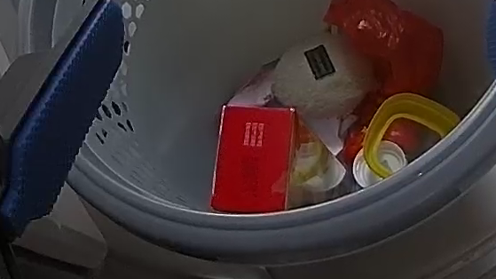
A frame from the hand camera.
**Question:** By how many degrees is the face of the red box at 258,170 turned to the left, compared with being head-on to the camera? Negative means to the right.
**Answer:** -17

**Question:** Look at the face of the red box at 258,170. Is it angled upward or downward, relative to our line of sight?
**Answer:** down

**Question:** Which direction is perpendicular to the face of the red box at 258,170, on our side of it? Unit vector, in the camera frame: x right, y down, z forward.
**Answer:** (0.27, 0.11, -0.95)

